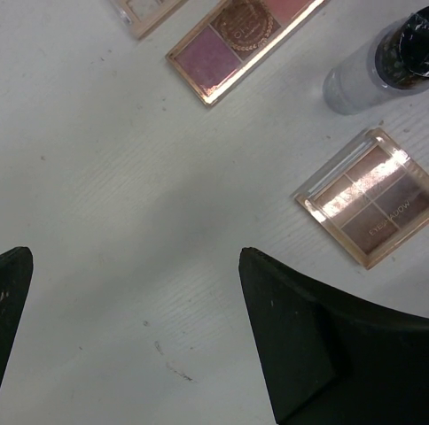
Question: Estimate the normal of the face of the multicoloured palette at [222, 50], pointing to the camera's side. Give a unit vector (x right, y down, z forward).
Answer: x=0.02, y=0.11, z=-0.99

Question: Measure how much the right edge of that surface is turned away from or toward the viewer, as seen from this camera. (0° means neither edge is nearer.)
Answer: 1° away

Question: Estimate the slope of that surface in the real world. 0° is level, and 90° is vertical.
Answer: 1°

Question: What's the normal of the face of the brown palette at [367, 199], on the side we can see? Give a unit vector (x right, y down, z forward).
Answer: x=-0.03, y=0.11, z=-0.99

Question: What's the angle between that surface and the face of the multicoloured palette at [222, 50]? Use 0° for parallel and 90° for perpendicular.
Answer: 3°

